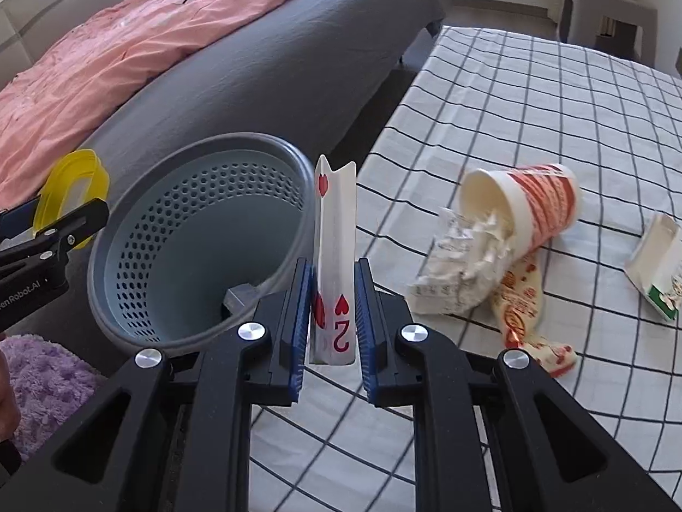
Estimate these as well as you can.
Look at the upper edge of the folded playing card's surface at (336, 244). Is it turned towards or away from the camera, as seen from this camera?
away from the camera

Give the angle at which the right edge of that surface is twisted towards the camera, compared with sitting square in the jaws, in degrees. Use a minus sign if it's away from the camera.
-2

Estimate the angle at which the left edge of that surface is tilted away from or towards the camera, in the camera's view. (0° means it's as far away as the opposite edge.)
4 degrees towards the camera

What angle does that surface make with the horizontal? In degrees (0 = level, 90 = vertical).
13 degrees

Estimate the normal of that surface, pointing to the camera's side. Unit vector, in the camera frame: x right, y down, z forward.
x=0.07, y=-0.43, z=-0.90

